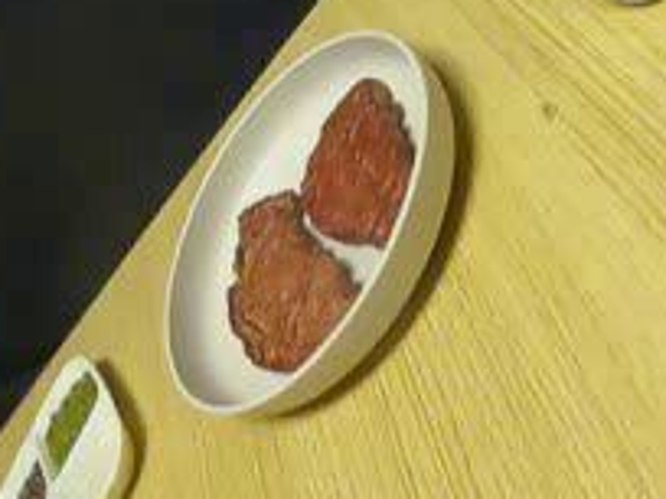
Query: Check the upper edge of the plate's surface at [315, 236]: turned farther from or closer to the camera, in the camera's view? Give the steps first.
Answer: Normal (right, down, forward): [-0.79, -0.33, -0.52]
Result: Farther from the camera.
